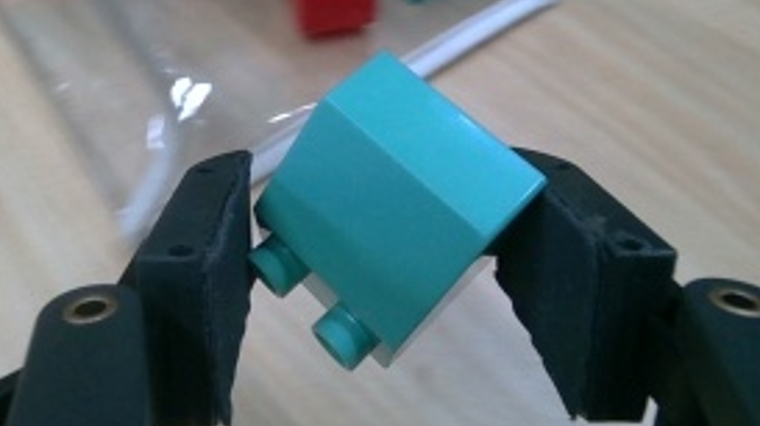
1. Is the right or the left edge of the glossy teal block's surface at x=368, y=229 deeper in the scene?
Left.
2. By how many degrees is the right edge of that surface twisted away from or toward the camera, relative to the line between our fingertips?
29° toward.
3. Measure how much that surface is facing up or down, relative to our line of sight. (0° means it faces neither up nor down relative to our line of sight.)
16° down.
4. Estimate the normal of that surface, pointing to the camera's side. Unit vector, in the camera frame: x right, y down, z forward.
(-0.40, 0.22, -0.89)
